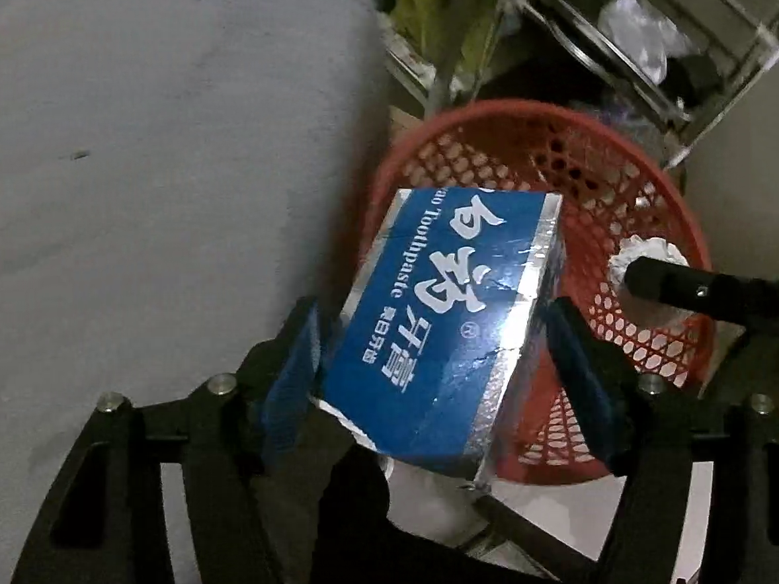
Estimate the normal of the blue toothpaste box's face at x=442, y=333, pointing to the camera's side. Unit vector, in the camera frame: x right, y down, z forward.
x=-0.28, y=-0.45, z=-0.85
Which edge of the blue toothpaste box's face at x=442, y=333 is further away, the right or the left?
the left edge
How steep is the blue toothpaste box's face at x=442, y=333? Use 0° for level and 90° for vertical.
23°
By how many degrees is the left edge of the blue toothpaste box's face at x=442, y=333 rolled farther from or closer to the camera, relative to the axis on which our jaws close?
farther from the camera by 12°
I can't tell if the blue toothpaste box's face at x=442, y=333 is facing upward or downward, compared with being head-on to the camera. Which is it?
upward
